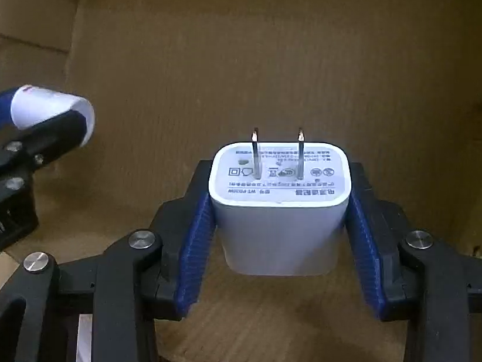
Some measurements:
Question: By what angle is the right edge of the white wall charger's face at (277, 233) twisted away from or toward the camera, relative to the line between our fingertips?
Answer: 1° toward the camera

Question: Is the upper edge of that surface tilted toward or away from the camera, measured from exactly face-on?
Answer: toward the camera

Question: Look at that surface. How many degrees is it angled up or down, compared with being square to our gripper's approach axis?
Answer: 17° down

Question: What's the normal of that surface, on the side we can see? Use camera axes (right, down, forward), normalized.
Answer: [-0.11, 0.73, -0.67]

